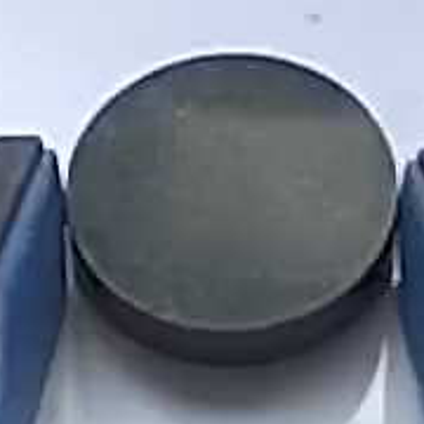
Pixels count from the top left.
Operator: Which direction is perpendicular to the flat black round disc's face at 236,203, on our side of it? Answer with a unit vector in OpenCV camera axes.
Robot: (-0.07, -0.45, -0.89)
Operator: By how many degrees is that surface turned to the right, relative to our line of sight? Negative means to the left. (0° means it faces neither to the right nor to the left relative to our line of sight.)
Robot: -4
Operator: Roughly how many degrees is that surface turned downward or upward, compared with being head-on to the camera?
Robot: 27 degrees up
